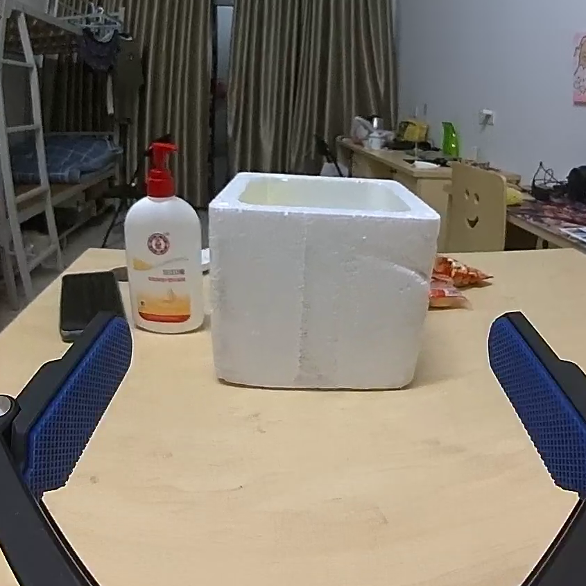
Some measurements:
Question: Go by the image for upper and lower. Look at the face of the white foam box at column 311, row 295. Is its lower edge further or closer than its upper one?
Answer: further

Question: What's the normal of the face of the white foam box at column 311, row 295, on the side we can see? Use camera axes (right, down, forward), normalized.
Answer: [-0.01, 0.42, -0.91]

